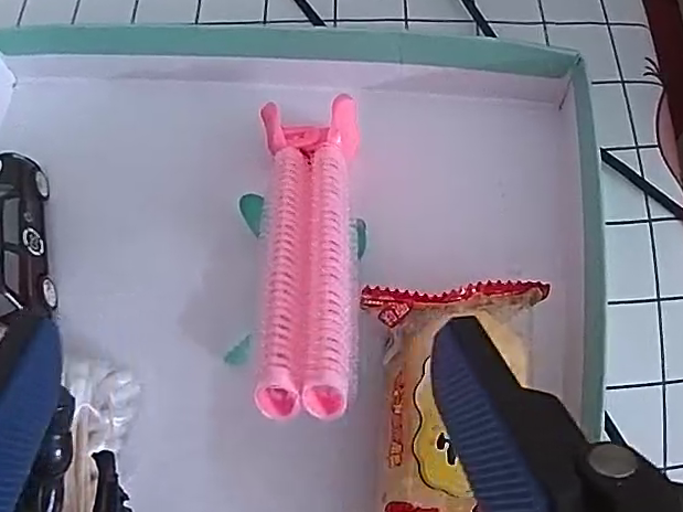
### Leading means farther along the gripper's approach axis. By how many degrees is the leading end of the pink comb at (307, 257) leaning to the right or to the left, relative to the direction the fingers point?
right by 5 degrees

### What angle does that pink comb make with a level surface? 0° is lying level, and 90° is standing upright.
15 degrees

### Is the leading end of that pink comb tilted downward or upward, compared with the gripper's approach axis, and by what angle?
up by 32 degrees

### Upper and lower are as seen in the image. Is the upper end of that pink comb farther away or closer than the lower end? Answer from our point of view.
farther away

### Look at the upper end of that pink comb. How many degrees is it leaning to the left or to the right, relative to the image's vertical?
right by 1 degree

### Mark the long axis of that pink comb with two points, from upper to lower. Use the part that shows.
(310, 94) and (302, 420)

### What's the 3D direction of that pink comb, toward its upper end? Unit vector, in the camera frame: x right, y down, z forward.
(-0.01, -0.83, 0.56)

